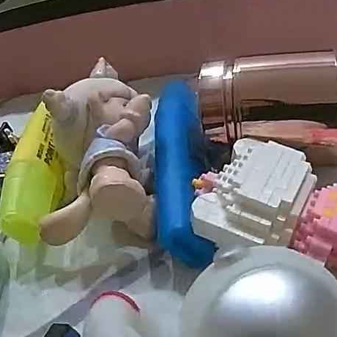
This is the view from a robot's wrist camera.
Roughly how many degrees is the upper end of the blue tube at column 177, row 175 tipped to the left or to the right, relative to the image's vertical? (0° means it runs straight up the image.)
0°.
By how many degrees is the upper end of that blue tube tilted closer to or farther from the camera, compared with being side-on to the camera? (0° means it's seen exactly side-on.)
Farther by 47°.
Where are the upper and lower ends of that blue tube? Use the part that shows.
column 178, row 79 and column 177, row 270
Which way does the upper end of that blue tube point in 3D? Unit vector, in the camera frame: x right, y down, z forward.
[0.01, -0.70, 0.72]
